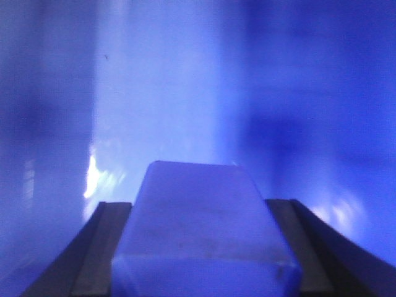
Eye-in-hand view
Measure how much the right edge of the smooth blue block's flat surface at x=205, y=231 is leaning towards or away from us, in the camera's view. 6° away
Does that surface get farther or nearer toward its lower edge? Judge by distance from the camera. Nearer
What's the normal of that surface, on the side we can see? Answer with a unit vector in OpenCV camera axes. (0.05, -0.92, -0.38)
